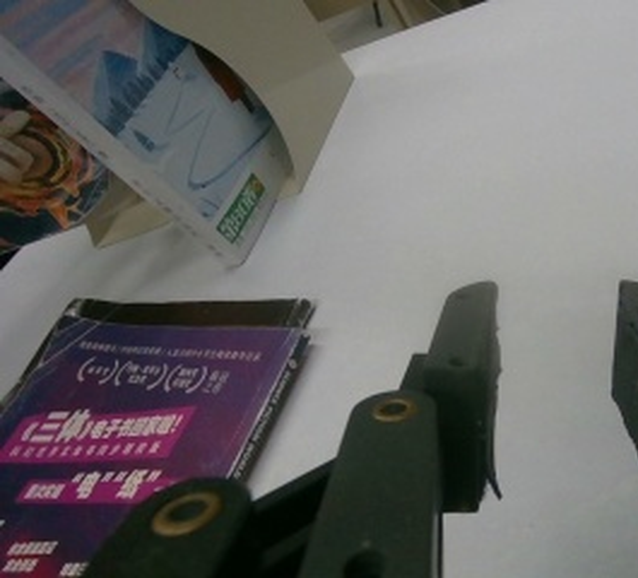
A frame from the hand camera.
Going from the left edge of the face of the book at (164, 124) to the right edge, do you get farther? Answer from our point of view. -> yes
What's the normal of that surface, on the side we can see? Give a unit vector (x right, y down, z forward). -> x=0.75, y=-0.04, z=-0.67
